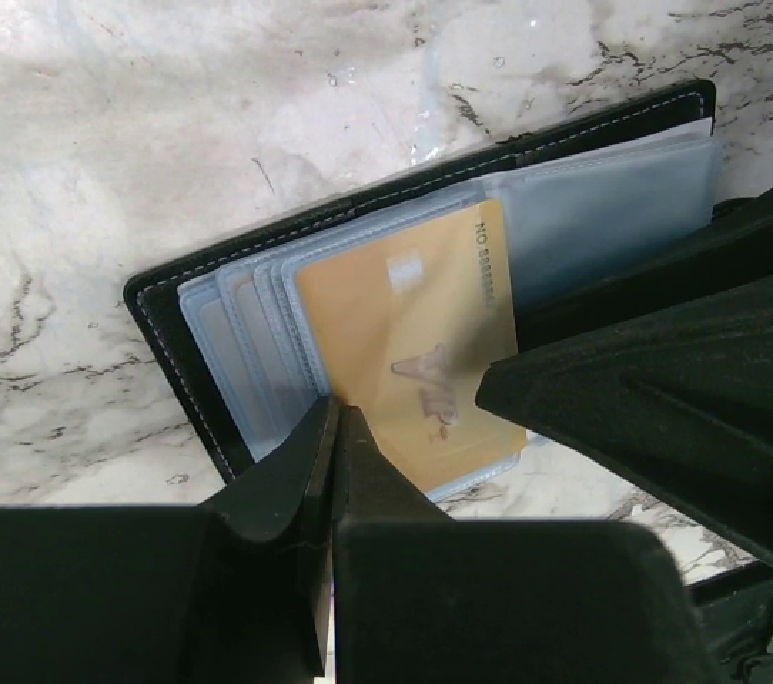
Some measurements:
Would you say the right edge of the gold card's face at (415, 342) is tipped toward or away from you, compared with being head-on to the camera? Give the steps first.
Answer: Normal (right, down, forward): (0.32, 0.42, -0.85)
Result: away
